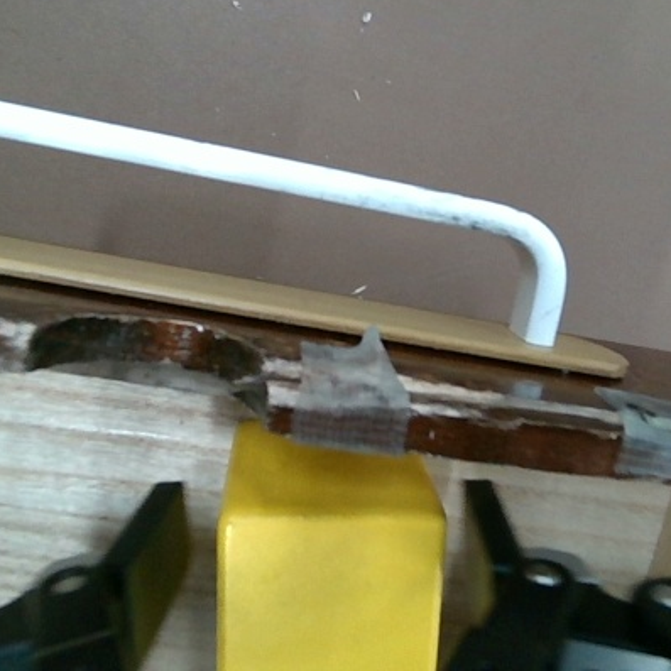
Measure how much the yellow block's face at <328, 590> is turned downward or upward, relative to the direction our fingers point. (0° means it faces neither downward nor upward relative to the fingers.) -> Down by 3 degrees
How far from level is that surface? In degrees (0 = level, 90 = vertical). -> 3 degrees
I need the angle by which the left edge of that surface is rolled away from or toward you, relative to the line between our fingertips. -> Toward by 5 degrees
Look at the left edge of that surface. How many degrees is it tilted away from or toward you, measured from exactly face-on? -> Toward by 3 degrees
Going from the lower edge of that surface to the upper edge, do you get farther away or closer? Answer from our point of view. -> Closer
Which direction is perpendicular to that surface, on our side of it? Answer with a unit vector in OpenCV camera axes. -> (0.05, 0.27, -0.96)
